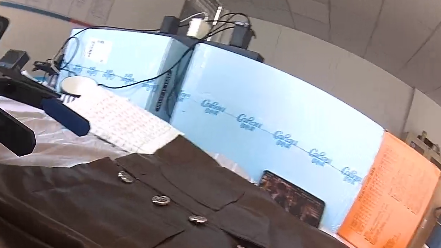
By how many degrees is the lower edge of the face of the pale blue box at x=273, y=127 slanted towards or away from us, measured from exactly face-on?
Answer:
2 deg towards us
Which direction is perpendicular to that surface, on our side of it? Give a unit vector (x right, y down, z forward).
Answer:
x=-0.16, y=-0.03, z=-0.99
